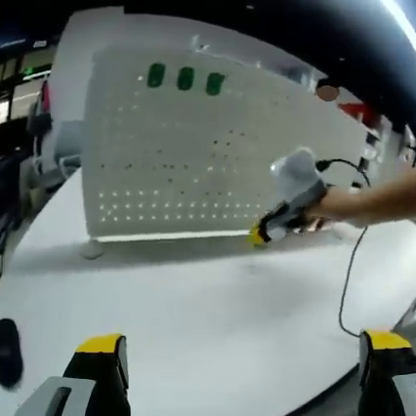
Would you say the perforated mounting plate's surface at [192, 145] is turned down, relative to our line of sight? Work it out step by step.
Normal (right, down, forward): x=0.30, y=0.42, z=-0.86
Result: Yes
